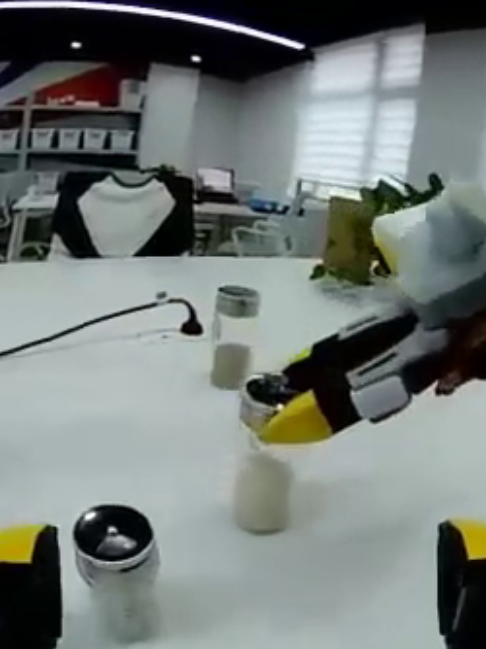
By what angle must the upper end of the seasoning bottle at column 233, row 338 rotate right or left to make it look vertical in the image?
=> Turn it 7° left
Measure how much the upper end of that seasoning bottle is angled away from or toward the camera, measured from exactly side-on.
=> 23° toward the camera
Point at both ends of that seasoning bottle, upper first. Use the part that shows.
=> column 240, row 287 and column 226, row 388
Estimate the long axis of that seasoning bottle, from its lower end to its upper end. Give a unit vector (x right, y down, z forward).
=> (0.13, -0.93, -0.34)
